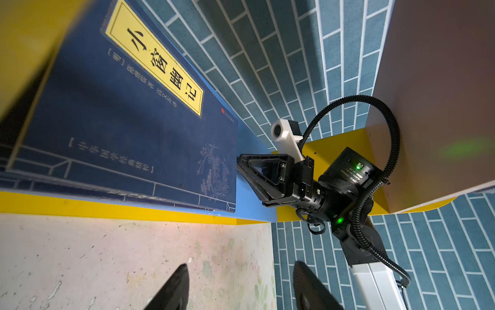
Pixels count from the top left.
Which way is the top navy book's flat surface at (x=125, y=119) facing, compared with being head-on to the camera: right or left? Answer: right
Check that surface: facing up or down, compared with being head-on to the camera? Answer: up
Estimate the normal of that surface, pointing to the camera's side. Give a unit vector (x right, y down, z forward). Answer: (0.89, -0.17, -0.43)
